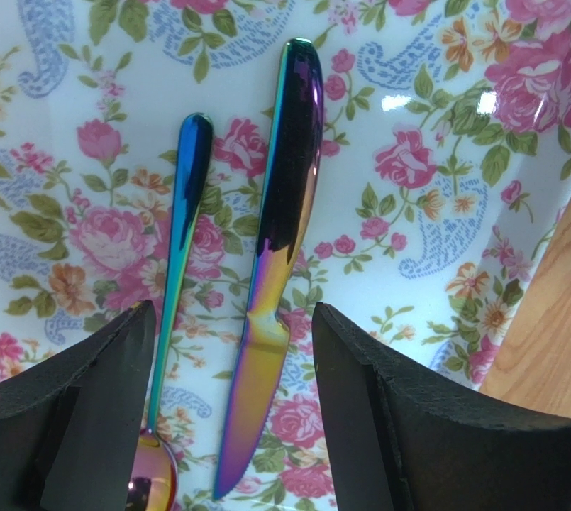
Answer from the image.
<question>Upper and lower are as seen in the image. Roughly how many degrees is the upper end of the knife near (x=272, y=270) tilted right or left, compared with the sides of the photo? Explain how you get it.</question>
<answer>Ends: upper (x=312, y=40); lower (x=231, y=501)
Result: Right by 10°</answer>
